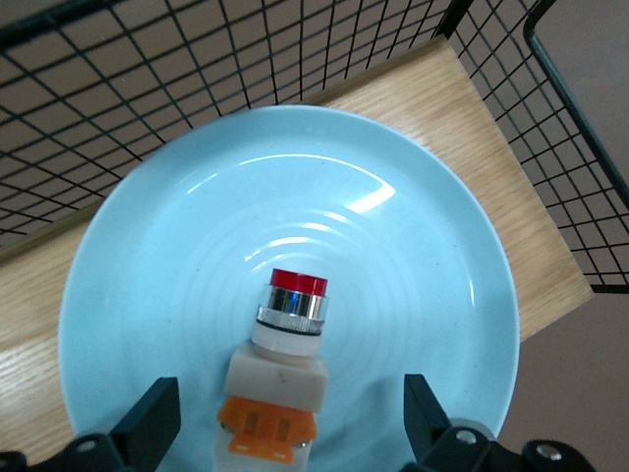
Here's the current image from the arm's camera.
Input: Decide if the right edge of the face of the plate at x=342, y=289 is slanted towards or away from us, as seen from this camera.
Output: away from us
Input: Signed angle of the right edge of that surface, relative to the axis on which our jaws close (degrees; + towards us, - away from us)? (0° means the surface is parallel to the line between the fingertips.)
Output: -7
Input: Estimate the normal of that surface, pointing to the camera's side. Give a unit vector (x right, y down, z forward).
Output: x=0.11, y=-0.13, z=-0.99
